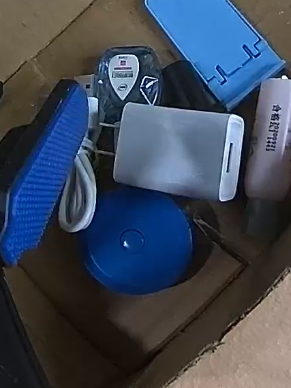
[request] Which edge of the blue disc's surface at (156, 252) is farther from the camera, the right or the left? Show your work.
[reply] Normal (right, down, forward): [-0.17, -0.10, -0.98]
Result: the left edge
